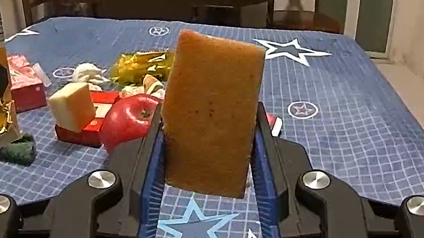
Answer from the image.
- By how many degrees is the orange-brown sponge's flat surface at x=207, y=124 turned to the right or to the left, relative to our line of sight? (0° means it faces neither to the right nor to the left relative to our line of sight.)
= 2 degrees to the right
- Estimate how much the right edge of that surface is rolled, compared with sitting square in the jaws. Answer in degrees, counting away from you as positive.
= 2
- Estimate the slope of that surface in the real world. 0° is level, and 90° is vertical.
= 56 degrees
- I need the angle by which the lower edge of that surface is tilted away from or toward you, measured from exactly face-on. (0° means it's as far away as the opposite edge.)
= 1 degree toward me
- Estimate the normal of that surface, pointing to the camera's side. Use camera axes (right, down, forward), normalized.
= x=0.05, y=-0.03, z=-1.00
